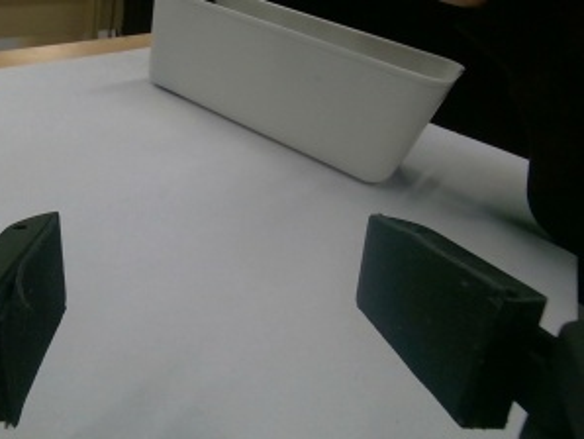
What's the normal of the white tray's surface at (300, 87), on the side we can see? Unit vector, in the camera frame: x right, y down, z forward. (-0.40, 0.42, -0.82)
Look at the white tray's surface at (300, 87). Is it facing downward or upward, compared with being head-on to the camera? Downward
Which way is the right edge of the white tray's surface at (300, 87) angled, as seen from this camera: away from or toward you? Toward me
